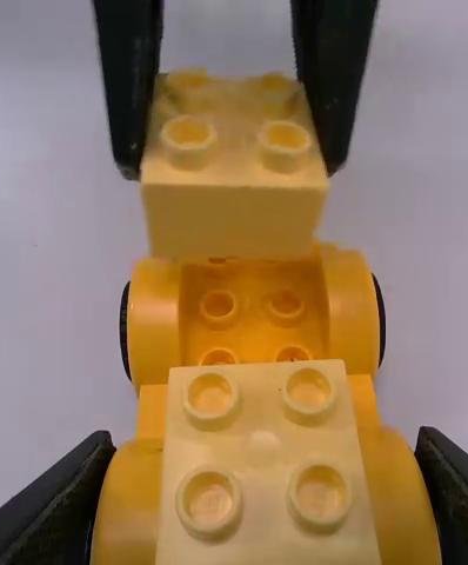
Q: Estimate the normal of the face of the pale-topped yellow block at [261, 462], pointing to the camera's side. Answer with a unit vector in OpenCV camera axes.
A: (-0.06, -0.63, -0.77)
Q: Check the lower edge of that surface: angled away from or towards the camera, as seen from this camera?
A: towards
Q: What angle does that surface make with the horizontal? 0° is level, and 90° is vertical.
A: 2 degrees
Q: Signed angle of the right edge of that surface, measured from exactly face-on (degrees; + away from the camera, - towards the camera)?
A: -1
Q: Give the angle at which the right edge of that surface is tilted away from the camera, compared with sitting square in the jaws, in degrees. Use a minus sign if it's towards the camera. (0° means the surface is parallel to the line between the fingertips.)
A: 0
